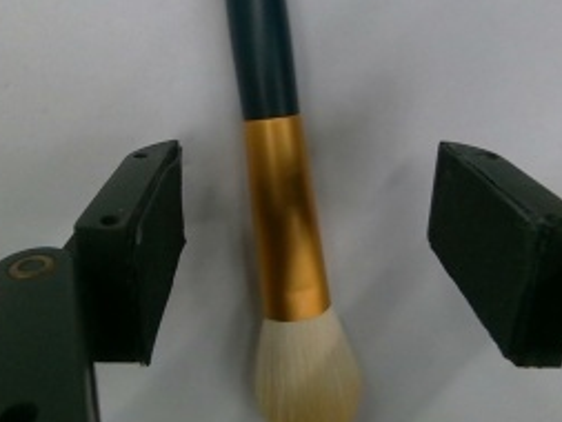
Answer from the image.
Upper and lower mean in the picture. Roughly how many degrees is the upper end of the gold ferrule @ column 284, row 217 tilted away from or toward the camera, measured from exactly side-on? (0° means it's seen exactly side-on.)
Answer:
Toward the camera by 18°.
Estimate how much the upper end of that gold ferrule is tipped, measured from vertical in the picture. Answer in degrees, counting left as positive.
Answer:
7
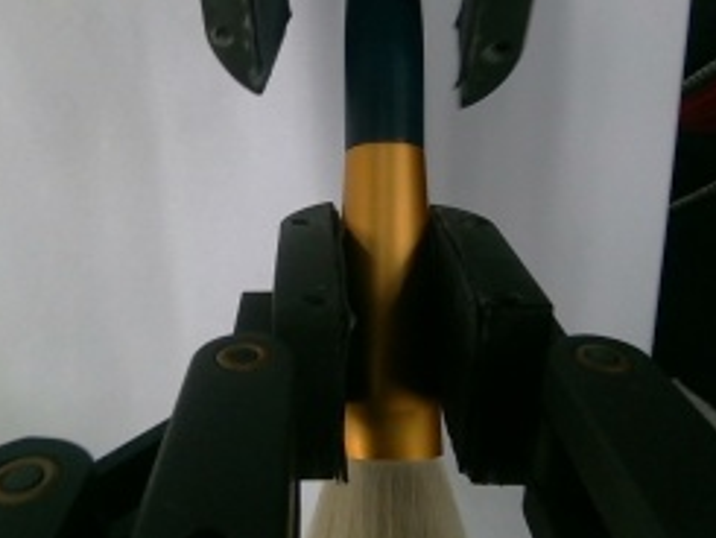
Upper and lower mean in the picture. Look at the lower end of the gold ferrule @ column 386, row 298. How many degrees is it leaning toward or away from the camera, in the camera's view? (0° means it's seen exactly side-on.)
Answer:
Toward the camera by 1°.
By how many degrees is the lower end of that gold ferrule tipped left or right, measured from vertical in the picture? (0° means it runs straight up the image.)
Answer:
Right by 1°.
